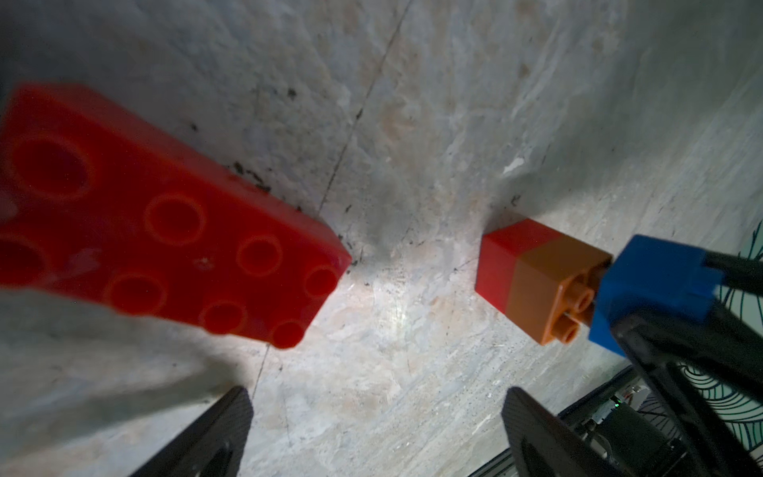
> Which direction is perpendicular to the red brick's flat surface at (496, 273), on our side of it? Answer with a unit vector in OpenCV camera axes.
(-0.81, 0.35, -0.47)
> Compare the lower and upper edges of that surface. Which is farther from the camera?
the lower edge
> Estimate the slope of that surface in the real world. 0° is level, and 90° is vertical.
81 degrees
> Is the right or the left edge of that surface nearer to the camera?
the right edge
